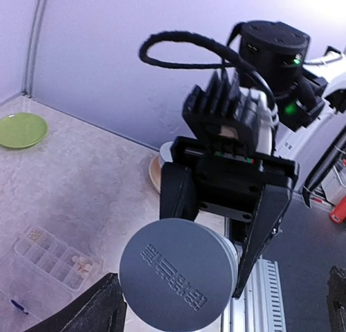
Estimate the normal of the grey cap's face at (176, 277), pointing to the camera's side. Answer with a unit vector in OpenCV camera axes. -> (-0.29, -0.38, -0.88)
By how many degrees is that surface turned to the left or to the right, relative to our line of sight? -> 17 deg to the left
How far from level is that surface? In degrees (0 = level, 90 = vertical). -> 45 deg
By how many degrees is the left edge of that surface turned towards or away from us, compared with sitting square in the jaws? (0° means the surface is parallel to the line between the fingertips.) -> 5 deg away from us
